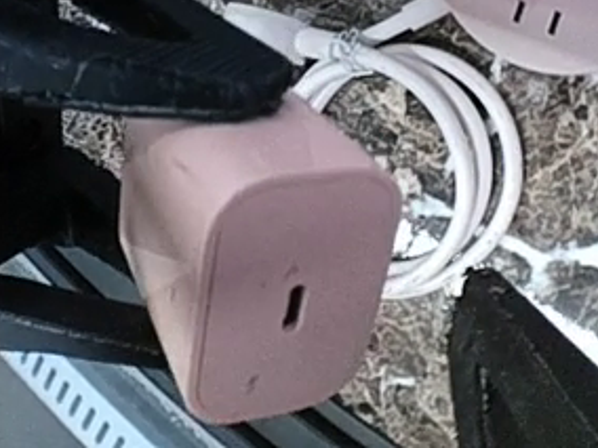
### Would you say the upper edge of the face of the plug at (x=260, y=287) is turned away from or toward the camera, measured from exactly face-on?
Toward

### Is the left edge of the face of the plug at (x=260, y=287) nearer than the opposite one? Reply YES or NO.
YES

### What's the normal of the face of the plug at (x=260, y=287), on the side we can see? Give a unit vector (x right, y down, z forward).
(0.43, 0.50, -0.75)

